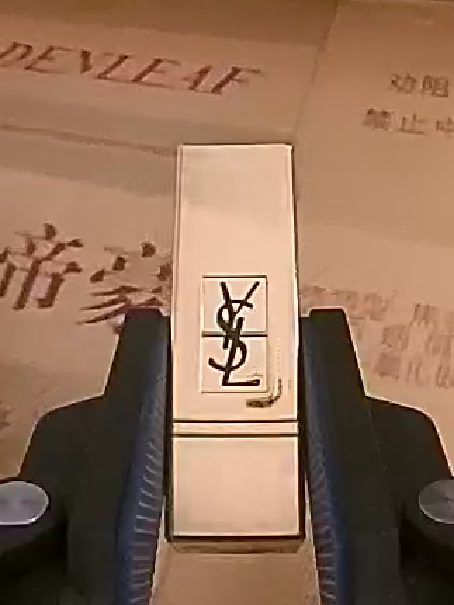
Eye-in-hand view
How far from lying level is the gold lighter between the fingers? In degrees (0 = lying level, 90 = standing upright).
7°
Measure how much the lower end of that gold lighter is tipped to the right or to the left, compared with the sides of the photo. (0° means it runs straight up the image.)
to the left by 2°
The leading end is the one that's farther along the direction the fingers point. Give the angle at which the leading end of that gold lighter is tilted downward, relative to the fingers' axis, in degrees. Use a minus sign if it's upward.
-42
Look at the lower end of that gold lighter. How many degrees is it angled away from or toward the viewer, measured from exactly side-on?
toward the viewer by 19°
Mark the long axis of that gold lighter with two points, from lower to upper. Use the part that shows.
229,549 and 241,145
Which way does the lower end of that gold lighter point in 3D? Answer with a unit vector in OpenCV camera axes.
(-0.03, 0.93, -0.35)
